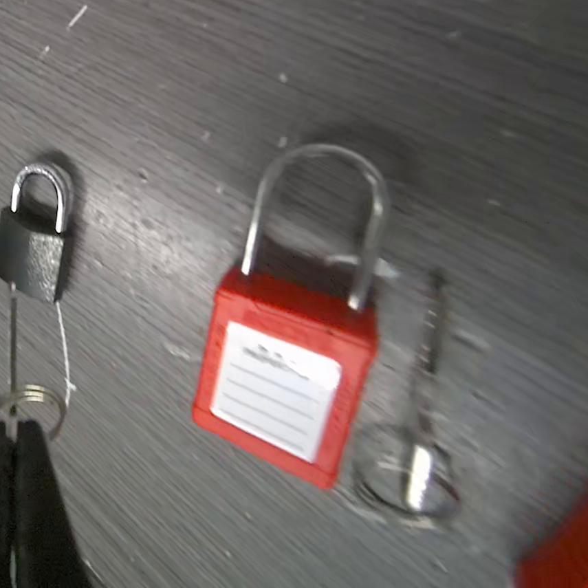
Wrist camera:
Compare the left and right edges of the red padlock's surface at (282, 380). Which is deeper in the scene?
left
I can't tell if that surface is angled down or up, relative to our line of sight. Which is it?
down
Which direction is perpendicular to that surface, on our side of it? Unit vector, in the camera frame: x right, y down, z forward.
(-0.14, 0.37, -0.92)
